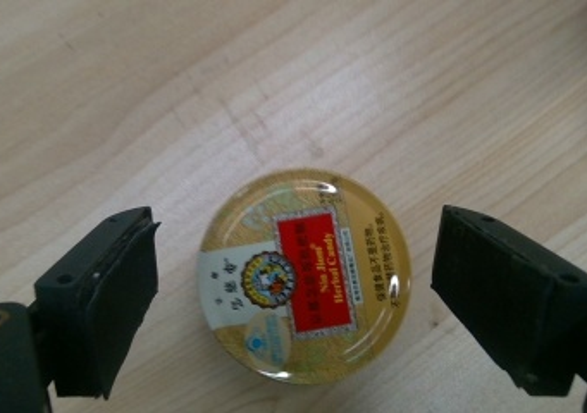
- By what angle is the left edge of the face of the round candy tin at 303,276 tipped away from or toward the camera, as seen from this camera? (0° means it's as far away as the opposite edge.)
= Toward by 5 degrees
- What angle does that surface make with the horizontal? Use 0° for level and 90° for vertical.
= 2 degrees
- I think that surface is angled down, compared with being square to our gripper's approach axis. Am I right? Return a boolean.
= False
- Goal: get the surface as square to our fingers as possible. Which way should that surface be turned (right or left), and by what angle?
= Turn it right by 2 degrees
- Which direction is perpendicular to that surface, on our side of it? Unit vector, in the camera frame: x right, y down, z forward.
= x=0.06, y=-0.08, z=-0.99
